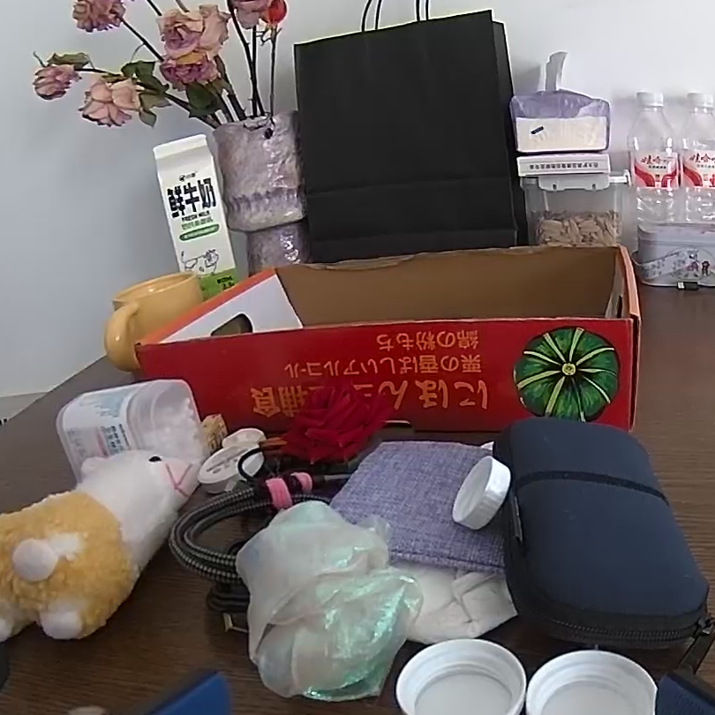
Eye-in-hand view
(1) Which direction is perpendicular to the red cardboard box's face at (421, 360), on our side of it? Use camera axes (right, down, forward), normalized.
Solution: x=-0.32, y=0.37, z=-0.87
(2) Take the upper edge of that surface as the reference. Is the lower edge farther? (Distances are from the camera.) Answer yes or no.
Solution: yes
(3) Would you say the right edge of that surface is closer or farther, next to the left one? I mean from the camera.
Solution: closer
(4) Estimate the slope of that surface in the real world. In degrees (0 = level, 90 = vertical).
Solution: 89°
